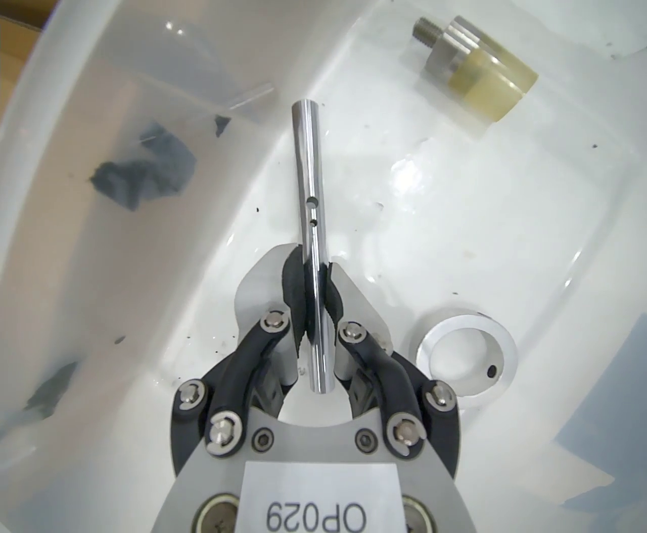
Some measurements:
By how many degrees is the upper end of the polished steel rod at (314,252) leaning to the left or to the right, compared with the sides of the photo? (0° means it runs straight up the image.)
3° left
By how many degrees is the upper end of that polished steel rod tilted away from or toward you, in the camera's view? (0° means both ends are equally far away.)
4° toward
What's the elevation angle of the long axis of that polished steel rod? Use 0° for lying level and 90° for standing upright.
2°
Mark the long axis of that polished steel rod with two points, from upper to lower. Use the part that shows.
(305,99) and (323,393)
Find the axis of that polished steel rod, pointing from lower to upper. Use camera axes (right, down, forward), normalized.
[-0.06, -0.99, -0.11]
